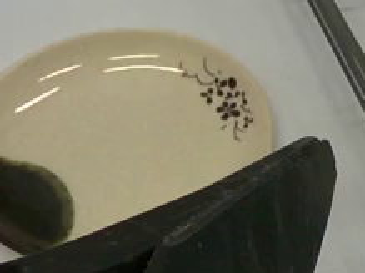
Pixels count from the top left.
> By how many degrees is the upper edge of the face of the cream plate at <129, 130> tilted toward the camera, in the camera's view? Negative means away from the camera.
-28
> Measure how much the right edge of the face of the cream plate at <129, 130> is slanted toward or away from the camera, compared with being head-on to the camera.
Toward by 7 degrees.
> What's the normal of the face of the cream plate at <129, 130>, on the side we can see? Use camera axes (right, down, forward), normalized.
x=-0.06, y=-0.46, z=-0.88
